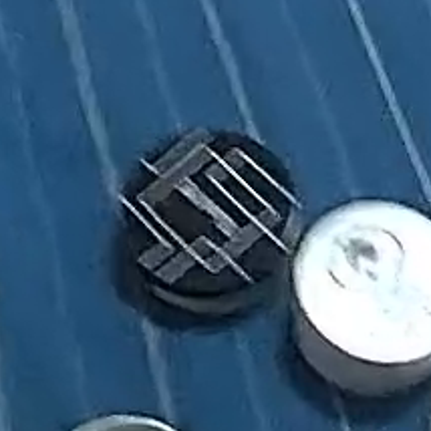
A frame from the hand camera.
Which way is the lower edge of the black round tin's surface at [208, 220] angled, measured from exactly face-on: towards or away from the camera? towards
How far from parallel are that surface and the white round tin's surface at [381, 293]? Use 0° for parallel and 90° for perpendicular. 2°
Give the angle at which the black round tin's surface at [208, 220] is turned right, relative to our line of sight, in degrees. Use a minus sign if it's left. -5
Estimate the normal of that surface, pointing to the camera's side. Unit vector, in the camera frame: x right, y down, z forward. (-0.07, -0.45, -0.89)
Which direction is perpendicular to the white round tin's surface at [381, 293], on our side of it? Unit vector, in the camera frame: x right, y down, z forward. (-0.03, -0.47, -0.88)
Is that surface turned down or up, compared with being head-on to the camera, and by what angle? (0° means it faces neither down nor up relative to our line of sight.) 25° up
